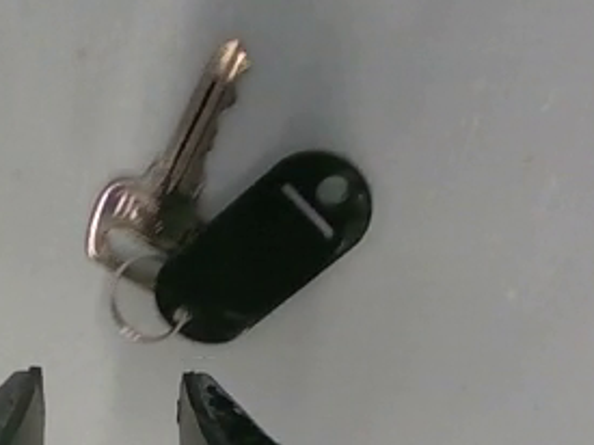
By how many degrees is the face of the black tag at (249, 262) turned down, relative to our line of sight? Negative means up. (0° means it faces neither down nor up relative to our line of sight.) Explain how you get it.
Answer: Normal (right, down, forward): x=-0.06, y=0.24, z=-0.97
Result: 17
